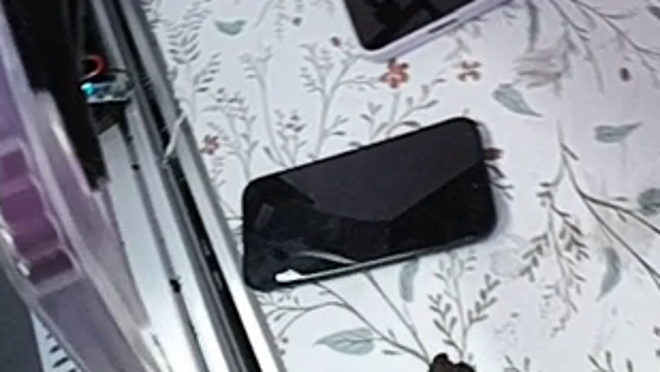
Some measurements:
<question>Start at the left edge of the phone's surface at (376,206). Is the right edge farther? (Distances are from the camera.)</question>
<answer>No.</answer>
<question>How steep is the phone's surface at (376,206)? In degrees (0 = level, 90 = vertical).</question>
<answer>1 degree.</answer>
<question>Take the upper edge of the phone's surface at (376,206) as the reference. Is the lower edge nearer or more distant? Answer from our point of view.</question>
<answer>Nearer.</answer>
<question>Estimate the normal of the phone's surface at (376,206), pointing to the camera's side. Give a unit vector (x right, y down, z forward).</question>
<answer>(-0.40, -0.34, -0.85)</answer>
